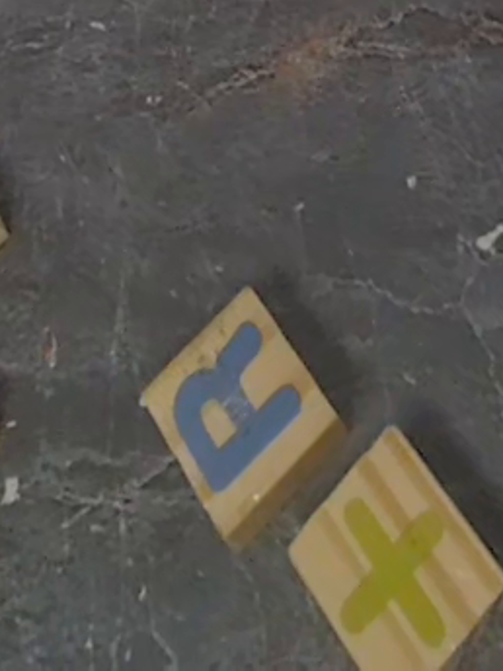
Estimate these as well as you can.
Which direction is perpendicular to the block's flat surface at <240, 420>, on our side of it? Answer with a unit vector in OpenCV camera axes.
[-0.18, -0.24, -0.95]
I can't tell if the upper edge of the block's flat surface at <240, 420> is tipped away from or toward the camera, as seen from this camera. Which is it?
away from the camera
